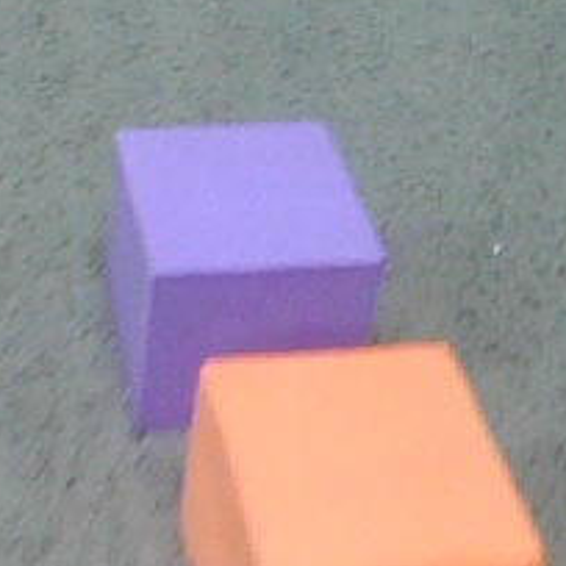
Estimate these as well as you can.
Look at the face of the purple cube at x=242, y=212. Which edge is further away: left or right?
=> Right
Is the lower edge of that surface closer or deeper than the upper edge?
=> Closer
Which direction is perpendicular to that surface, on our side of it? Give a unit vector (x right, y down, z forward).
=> x=0.11, y=-0.74, z=-0.67
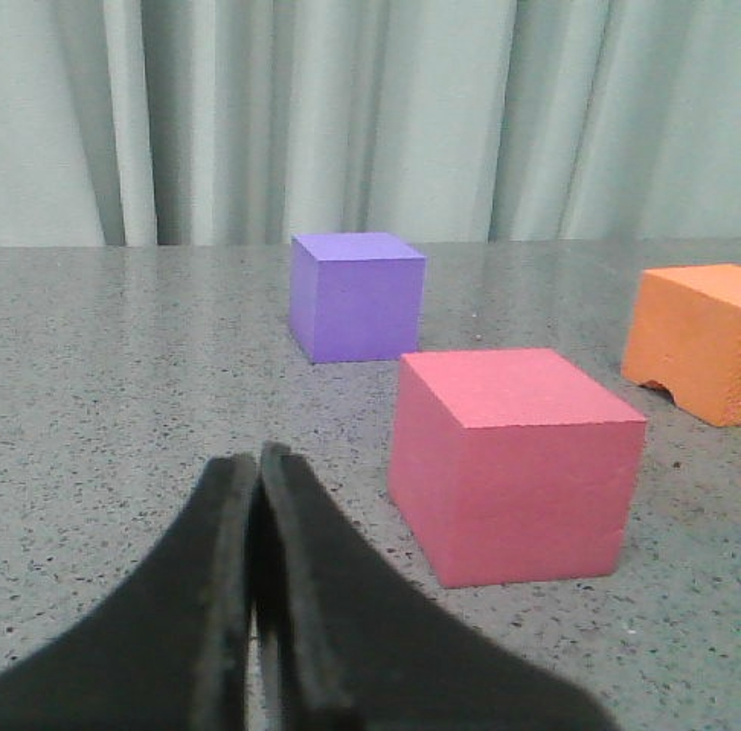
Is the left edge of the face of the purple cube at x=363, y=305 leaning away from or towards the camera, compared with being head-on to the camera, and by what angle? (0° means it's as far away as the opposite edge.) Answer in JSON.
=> {"direction": "towards", "degrees": 19}
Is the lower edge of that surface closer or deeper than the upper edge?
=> Deeper
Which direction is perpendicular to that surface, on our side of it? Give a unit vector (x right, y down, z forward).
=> x=0.31, y=0.40, z=-0.86
